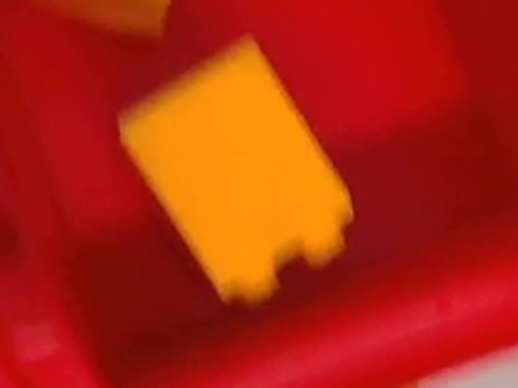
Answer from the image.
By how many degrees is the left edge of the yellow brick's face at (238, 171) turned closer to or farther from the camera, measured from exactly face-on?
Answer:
7 degrees closer to the camera
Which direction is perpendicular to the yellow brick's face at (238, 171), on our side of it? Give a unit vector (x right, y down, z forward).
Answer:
[0.15, -0.05, -0.99]
